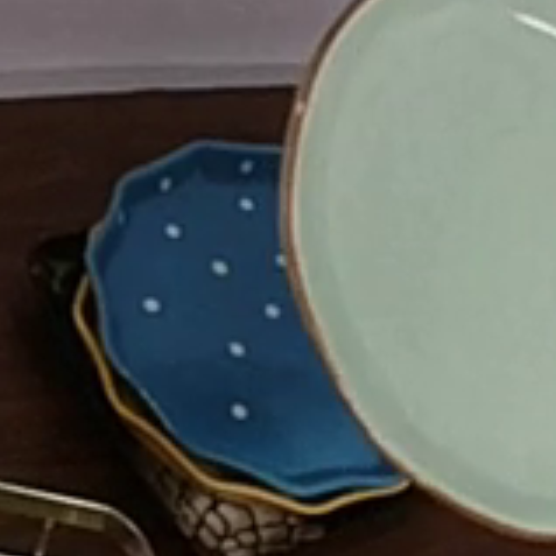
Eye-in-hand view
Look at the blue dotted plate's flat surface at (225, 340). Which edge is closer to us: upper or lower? the lower edge
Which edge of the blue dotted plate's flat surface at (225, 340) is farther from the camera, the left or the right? the right edge
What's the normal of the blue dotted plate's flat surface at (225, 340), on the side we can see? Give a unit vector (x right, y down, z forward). [0.36, -0.56, -0.75]
